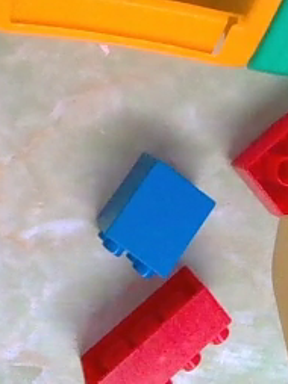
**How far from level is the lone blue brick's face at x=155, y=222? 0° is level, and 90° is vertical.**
1°

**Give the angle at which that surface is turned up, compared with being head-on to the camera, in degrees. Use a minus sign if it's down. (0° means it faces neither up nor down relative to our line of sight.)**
-12

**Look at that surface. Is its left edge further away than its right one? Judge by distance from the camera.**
nope

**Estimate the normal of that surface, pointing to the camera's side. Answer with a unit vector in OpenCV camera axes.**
[0.19, 0.16, -0.97]

